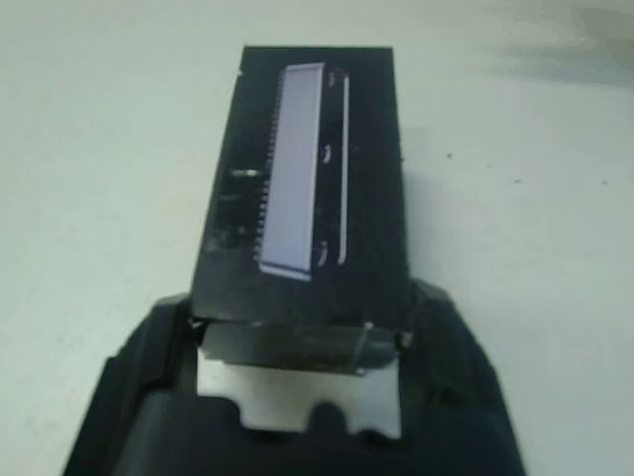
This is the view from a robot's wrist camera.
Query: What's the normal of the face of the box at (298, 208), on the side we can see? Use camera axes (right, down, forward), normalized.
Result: x=0.00, y=-0.63, z=-0.77
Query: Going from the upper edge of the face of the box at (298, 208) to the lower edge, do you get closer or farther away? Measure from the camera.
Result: closer
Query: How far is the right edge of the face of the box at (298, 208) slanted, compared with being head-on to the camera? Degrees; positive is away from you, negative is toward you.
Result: -3
